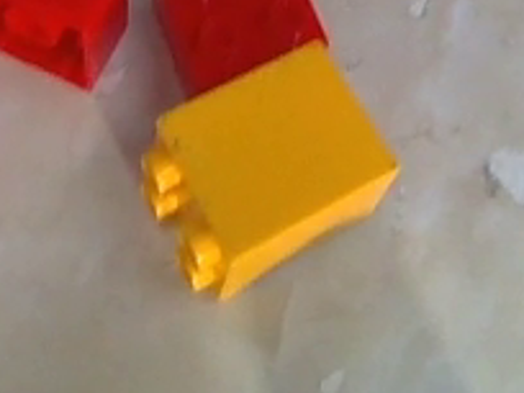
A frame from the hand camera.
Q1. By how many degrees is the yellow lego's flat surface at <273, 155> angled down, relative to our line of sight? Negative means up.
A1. -20

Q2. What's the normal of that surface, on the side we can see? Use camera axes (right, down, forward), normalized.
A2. [0.09, -0.30, -0.95]

